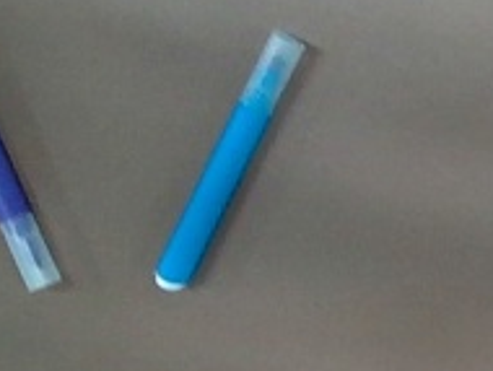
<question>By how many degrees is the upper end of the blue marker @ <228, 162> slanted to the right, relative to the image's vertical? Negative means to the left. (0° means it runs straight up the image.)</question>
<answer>27</answer>
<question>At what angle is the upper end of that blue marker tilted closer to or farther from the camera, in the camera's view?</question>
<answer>Closer to the camera by 20 deg</answer>
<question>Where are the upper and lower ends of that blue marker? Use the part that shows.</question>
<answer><292, 37> and <164, 289></answer>
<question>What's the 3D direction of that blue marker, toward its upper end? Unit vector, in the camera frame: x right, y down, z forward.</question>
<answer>(0.42, -0.84, -0.35)</answer>
